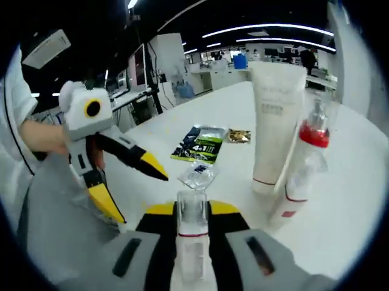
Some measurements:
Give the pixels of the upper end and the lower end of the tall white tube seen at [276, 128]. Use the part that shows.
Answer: [279, 62] and [259, 192]
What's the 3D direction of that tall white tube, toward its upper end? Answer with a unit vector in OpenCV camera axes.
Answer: x=-0.16, y=-0.82, z=-0.55
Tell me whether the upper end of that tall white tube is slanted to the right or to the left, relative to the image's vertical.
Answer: Right.
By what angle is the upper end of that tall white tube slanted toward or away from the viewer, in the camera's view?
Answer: 33 degrees toward.
